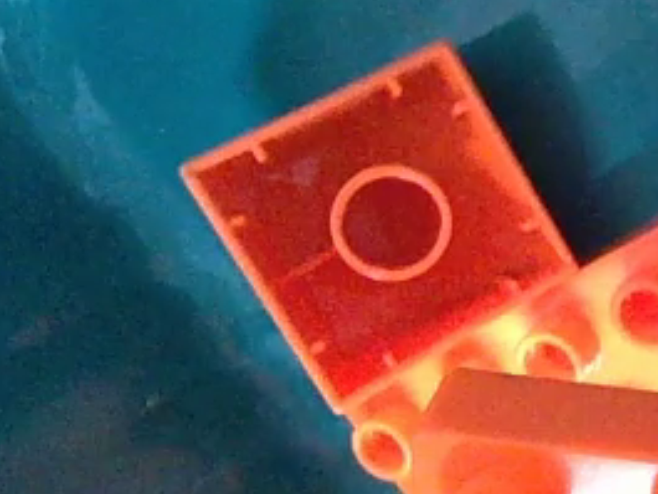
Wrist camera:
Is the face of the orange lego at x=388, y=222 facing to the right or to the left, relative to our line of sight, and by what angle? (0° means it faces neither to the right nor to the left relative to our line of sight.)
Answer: 7 degrees left
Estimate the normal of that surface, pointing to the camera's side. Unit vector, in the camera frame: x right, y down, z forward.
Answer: x=-0.17, y=0.16, z=-0.97
